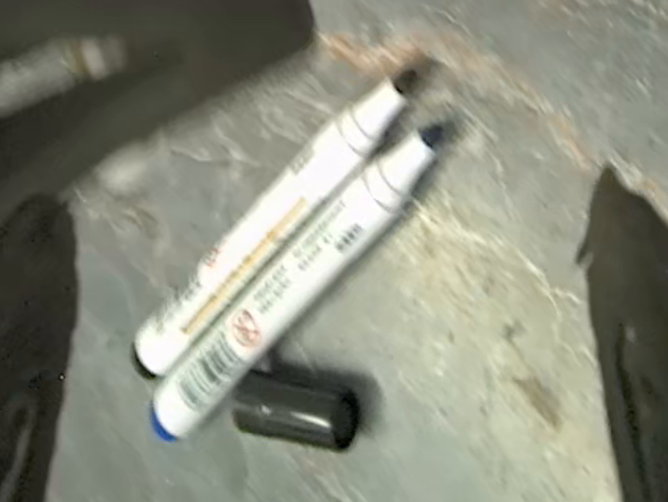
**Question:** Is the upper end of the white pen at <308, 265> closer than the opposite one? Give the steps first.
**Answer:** Ends: upper <443, 125>; lower <153, 427>
Axis, lower to upper (right, down, forward): (0.63, -0.54, -0.56)
Result: yes

